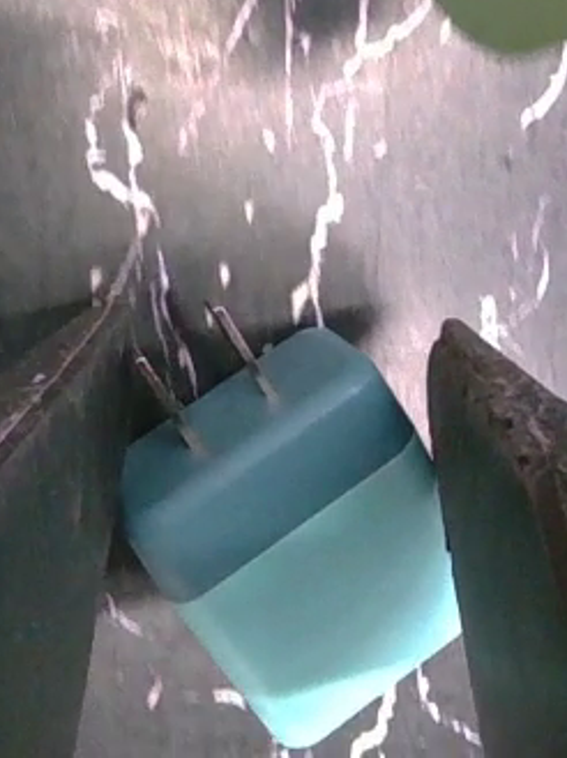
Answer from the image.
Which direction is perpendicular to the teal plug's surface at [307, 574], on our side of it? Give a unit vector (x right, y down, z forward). (0.30, 0.30, -0.91)
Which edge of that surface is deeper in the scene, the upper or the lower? the lower edge
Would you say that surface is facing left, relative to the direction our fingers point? no
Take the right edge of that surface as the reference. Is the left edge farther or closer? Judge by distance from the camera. closer
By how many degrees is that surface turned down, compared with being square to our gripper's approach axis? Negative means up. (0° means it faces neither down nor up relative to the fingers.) -41
